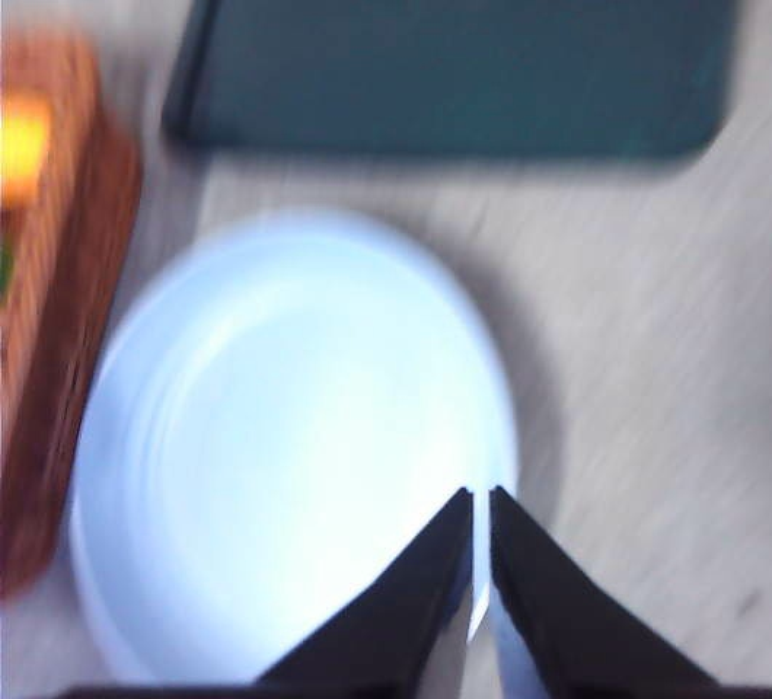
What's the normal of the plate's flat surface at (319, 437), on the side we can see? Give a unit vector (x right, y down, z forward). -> [-0.49, -0.19, -0.85]
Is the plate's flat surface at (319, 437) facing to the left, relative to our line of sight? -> yes
